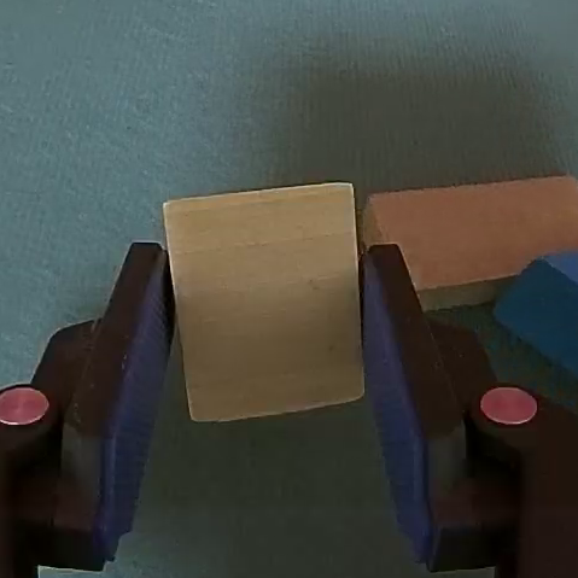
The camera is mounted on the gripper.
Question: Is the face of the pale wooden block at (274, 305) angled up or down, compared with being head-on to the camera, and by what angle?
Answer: down by 22°

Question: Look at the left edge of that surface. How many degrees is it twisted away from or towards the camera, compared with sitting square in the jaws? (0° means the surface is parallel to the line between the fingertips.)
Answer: towards the camera by 5°

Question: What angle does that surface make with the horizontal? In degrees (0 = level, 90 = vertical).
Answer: 49°

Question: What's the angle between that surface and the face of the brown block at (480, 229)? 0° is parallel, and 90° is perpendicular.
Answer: 48°

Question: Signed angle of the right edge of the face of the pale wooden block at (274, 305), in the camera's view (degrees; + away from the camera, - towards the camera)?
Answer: 6

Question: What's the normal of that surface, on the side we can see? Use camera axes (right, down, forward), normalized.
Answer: x=0.12, y=0.35, z=-0.93

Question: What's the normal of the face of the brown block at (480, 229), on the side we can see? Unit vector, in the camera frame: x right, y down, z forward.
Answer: x=0.13, y=-0.47, z=-0.87

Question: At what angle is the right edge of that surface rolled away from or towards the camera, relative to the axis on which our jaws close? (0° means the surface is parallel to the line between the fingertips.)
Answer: away from the camera by 6°

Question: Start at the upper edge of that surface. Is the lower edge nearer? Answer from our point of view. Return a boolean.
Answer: true

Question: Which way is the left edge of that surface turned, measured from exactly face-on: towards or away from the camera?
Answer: towards the camera

